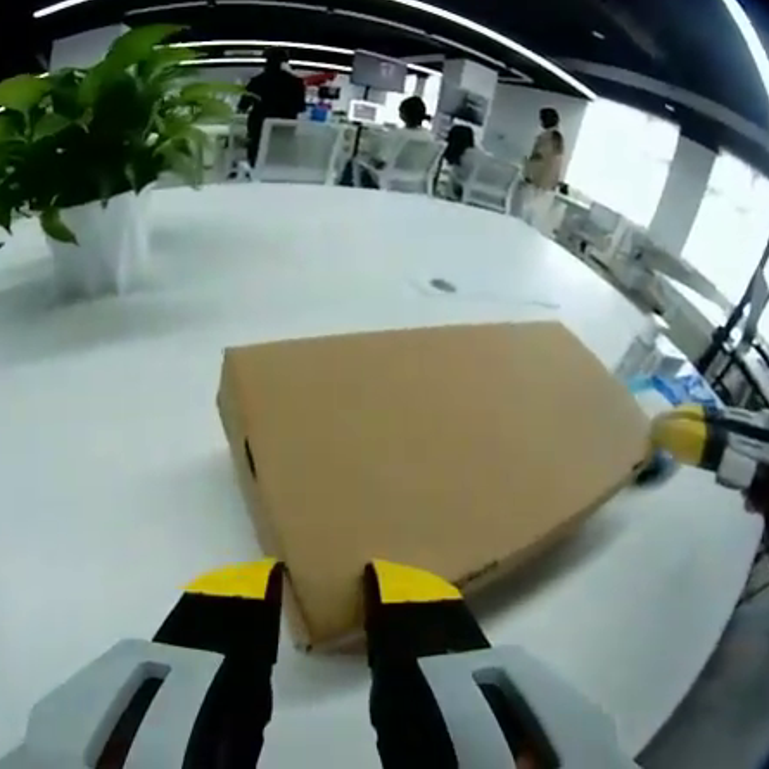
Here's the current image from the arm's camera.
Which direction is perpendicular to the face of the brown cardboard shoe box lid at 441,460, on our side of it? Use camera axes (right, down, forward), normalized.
x=0.30, y=-0.67, z=-0.68

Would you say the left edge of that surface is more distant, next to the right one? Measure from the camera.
no

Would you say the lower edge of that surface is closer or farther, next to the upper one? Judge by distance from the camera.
closer

